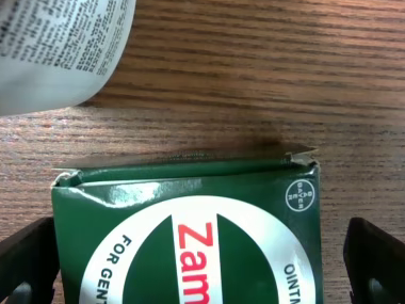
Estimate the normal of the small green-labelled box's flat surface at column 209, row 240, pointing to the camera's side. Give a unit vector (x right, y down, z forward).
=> [0.06, 0.18, -0.98]
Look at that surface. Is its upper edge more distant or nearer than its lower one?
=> nearer
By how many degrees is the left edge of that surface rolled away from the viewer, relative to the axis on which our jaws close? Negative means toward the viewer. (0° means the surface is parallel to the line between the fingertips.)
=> -4
